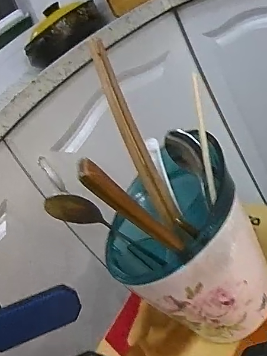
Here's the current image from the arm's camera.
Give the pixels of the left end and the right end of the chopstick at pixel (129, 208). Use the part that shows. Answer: (76, 164) and (184, 250)
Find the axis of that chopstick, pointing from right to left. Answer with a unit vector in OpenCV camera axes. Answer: [-0.54, -0.48, -0.69]
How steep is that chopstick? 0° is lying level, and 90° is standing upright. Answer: 67 degrees
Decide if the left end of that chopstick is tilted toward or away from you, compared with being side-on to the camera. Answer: Toward
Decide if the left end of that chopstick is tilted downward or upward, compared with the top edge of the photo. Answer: Up
